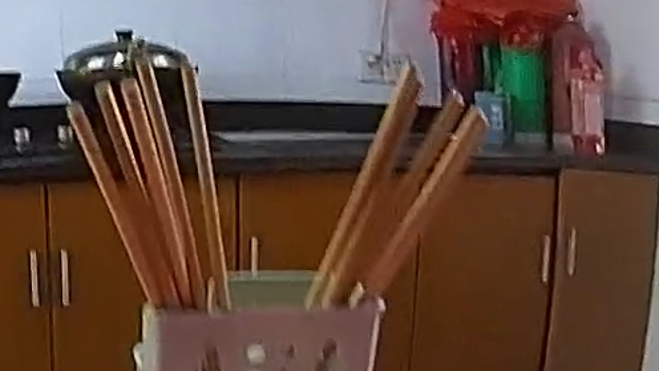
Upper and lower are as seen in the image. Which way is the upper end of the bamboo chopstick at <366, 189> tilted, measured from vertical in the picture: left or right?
right
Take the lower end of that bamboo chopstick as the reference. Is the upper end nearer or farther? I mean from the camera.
nearer
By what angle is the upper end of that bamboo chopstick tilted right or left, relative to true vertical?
22 degrees right
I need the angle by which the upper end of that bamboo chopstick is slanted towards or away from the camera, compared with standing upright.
15 degrees towards
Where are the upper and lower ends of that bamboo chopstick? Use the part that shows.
<417, 69> and <310, 308>
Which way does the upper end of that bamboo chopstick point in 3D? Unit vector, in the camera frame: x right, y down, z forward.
x=0.39, y=-0.85, z=-0.36
